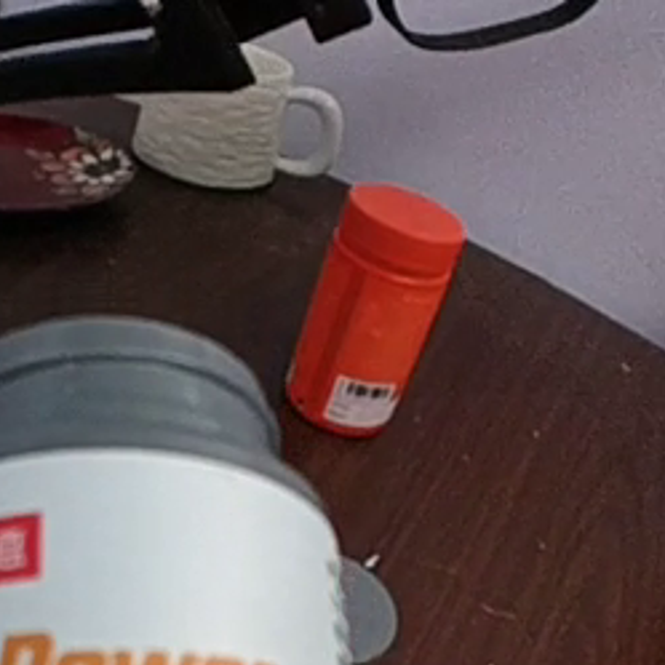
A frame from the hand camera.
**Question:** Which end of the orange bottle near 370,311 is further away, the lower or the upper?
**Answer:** The lower end

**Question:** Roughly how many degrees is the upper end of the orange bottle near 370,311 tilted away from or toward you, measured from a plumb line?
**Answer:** Away from me by 1 degree

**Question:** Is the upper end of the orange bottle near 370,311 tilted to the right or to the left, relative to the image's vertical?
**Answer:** To the right

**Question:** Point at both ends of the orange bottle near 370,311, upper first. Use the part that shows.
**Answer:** 415,193 and 325,428

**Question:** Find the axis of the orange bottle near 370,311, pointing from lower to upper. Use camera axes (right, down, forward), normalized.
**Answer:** [0.31, -0.83, -0.47]

